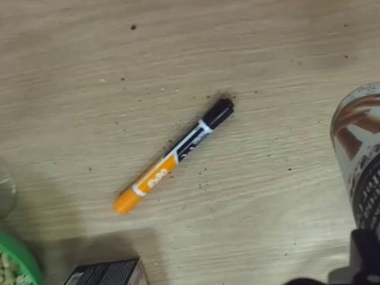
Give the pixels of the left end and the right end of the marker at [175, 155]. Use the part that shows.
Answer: [117, 211] and [231, 101]
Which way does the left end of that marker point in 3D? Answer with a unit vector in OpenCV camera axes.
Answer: x=-0.68, y=0.67, z=0.29
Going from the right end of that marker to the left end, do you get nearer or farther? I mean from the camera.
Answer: Farther.
